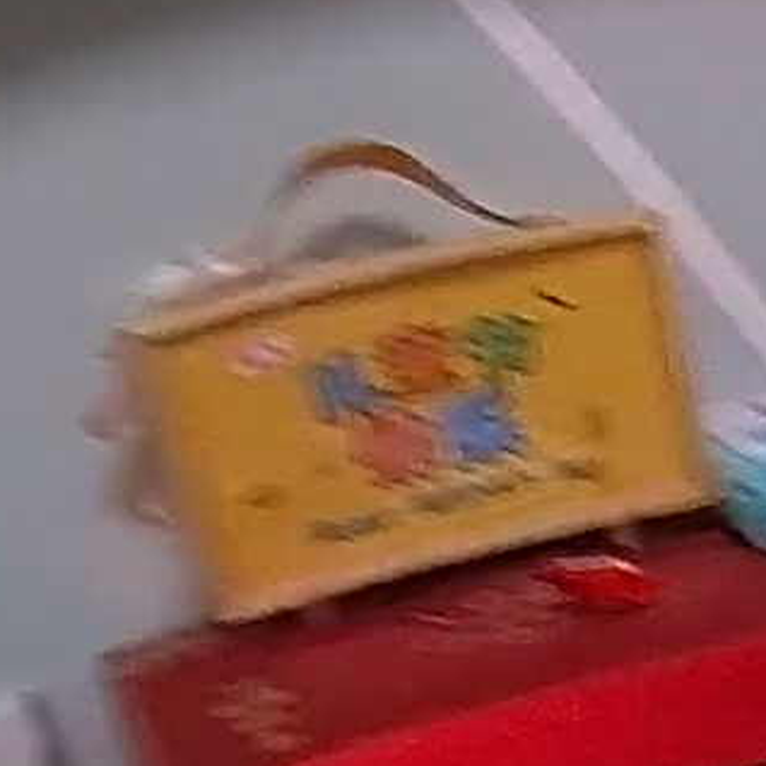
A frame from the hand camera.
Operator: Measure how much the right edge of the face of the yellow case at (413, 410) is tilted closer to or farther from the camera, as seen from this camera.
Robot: 12 degrees farther
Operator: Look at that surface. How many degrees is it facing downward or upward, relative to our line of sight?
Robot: 4 degrees down
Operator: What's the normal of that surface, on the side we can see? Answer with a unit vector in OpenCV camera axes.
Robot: [0.20, 0.05, -0.98]
